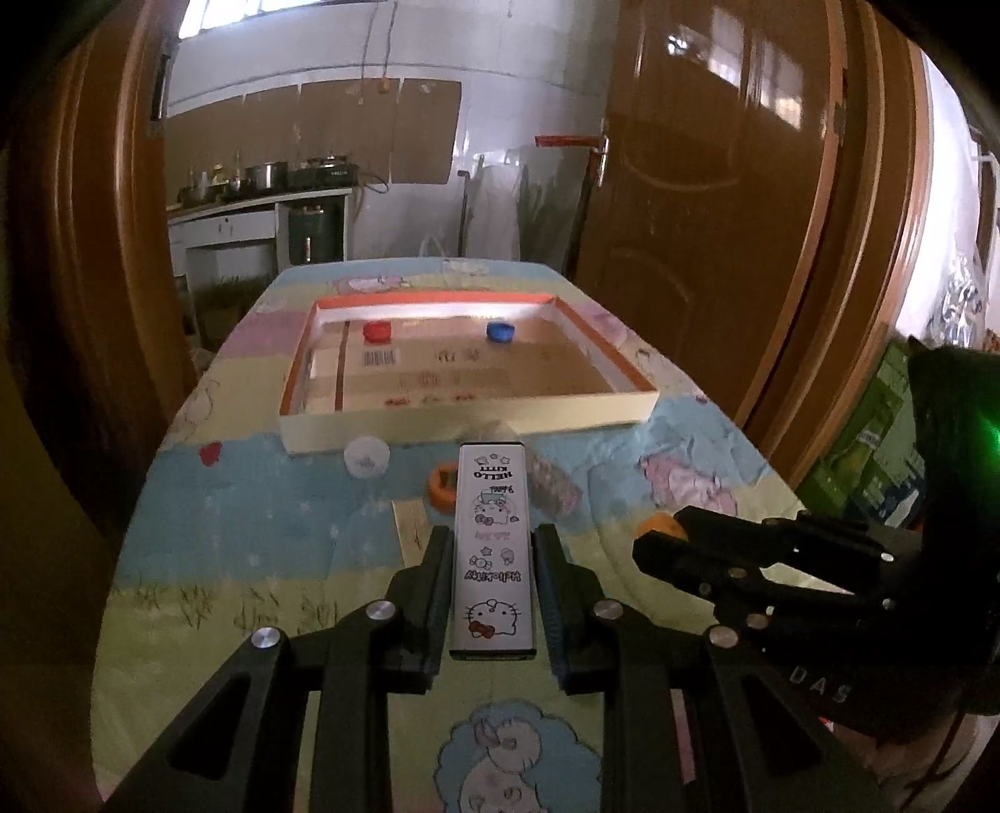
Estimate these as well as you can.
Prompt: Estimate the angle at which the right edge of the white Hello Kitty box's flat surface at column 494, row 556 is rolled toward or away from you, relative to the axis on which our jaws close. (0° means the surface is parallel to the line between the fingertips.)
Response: Away from me by 2°

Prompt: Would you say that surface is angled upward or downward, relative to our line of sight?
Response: Upward

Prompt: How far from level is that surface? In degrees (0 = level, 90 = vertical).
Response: 15°

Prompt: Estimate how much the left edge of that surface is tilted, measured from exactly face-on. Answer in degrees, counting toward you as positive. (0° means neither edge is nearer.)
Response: 2

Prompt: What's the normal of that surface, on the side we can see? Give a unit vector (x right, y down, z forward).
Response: (0.05, -0.65, -0.76)

